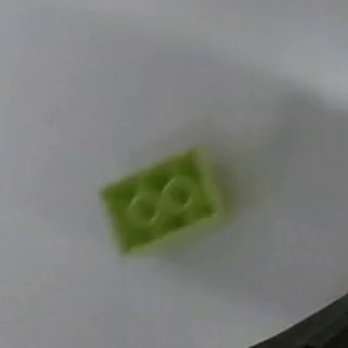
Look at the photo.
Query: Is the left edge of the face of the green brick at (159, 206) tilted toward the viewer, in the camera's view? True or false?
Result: false
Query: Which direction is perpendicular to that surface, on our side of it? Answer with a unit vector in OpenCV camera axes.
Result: (-0.54, -0.05, -0.84)
